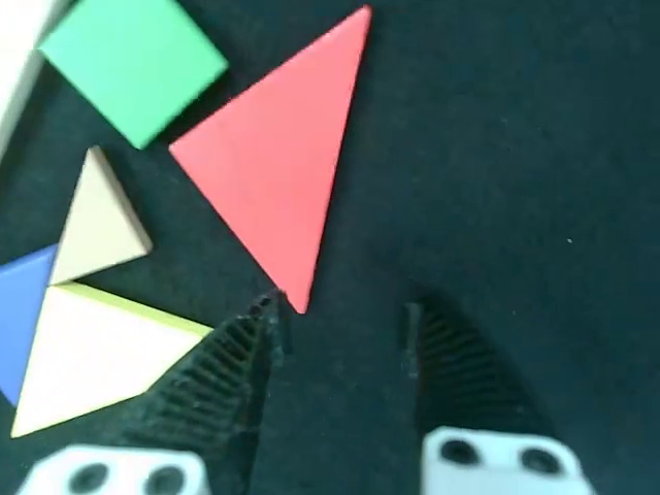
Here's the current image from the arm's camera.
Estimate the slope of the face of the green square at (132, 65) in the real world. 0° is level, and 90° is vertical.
1 degree

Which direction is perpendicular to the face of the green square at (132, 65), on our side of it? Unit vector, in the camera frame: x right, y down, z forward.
(0.07, 0.40, -0.91)

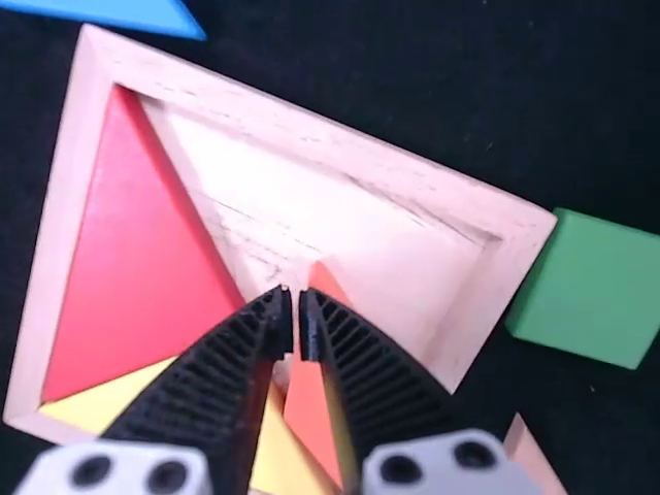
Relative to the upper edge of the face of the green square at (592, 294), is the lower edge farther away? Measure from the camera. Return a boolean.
True

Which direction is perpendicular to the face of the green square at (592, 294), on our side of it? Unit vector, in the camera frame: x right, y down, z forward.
(-0.06, 0.38, -0.92)

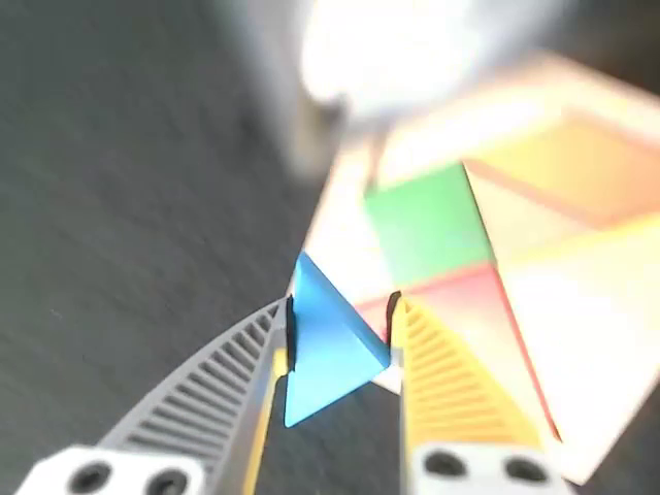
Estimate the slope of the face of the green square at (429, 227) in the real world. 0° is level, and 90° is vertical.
5 degrees

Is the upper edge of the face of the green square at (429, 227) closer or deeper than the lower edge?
Closer

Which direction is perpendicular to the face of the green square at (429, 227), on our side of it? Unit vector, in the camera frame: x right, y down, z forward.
(-0.22, 0.20, -0.95)

